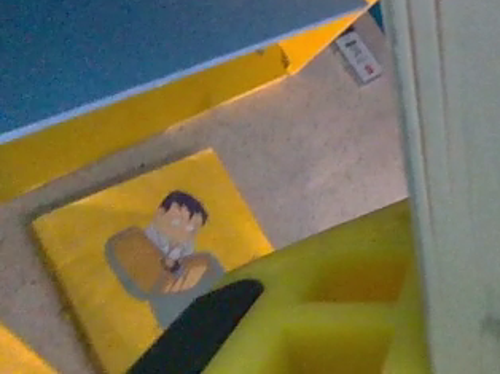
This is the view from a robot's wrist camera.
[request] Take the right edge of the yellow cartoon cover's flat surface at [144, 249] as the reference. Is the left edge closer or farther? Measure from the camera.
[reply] Closer
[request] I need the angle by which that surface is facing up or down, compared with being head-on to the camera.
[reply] 20° up
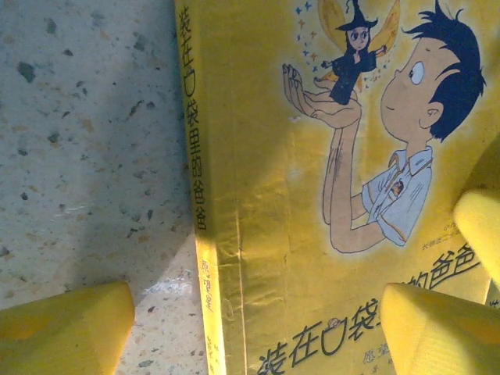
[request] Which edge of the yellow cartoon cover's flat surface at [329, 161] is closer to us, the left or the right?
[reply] Left
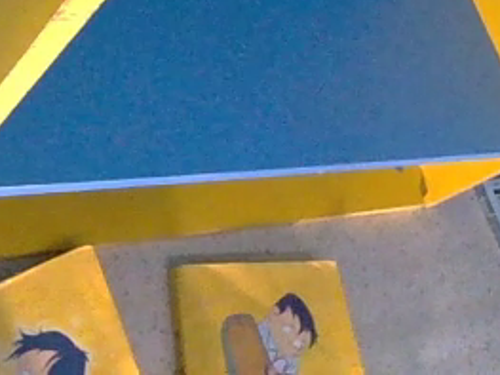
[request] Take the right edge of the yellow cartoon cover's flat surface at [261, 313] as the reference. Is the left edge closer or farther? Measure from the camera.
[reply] Closer
